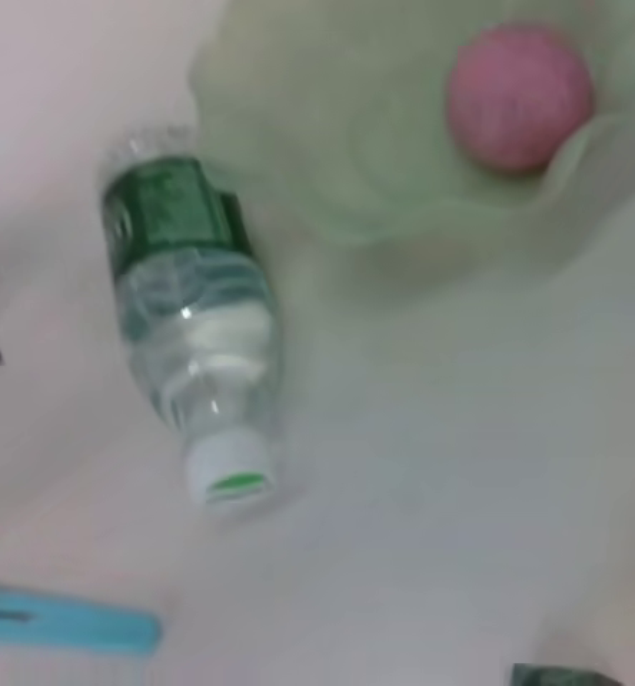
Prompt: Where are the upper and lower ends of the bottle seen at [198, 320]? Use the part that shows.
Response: [148, 131] and [244, 500]

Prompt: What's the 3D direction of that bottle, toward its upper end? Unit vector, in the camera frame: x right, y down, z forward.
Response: (-0.27, -0.86, 0.43)

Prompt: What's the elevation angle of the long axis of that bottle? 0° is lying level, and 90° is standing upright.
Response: 10 degrees

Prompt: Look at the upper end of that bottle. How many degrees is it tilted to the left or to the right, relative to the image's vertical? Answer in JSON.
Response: {"direction": "left", "degrees": 15}

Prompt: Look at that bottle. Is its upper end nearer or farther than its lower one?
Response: Farther

